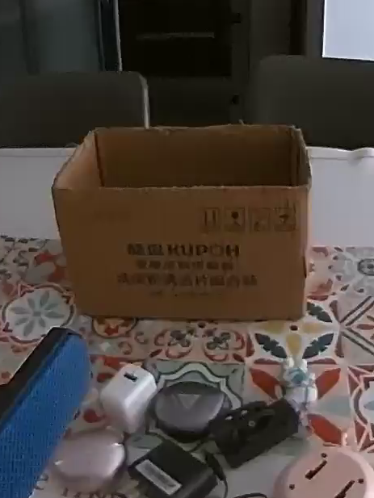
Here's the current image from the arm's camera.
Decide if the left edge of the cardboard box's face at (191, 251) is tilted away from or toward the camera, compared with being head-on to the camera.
Away from the camera.
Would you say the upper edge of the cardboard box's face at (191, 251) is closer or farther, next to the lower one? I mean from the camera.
Closer.
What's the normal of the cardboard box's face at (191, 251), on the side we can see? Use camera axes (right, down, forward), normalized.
(-0.12, 0.58, -0.80)
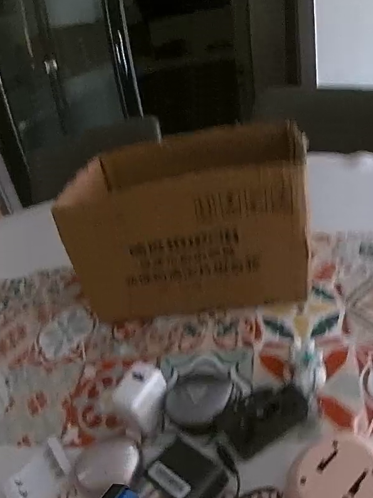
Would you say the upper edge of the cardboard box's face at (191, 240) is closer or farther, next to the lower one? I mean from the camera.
Closer.
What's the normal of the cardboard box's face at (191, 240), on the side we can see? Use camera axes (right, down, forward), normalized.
(-0.13, 0.56, -0.82)
